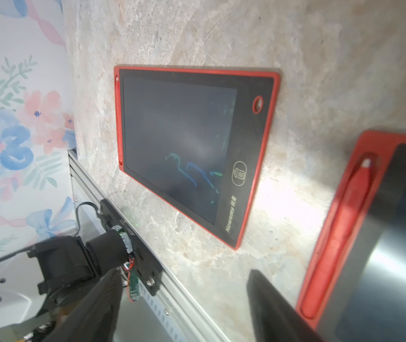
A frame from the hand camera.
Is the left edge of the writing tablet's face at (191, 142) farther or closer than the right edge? Farther.
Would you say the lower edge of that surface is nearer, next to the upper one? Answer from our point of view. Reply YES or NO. NO
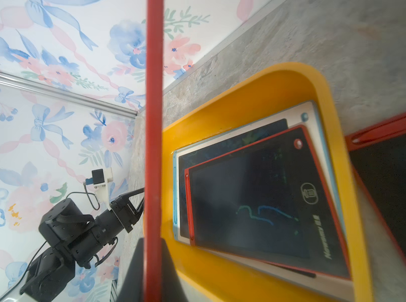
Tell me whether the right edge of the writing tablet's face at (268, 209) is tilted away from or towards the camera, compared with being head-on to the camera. Towards.
